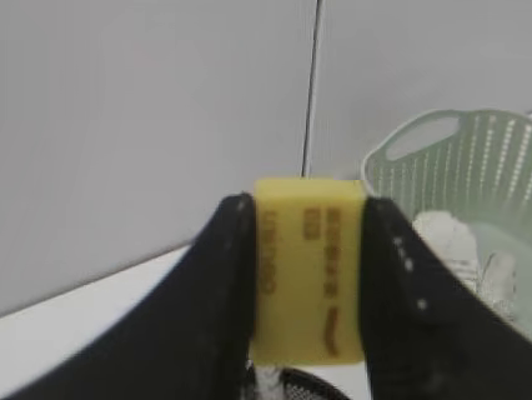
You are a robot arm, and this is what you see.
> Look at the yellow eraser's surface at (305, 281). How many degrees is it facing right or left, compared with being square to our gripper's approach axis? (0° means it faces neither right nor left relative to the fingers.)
2 degrees right
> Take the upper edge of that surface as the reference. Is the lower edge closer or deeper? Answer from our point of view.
deeper
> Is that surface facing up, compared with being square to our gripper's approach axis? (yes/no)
yes
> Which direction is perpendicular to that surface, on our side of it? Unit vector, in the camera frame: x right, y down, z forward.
x=-0.01, y=0.34, z=-0.94
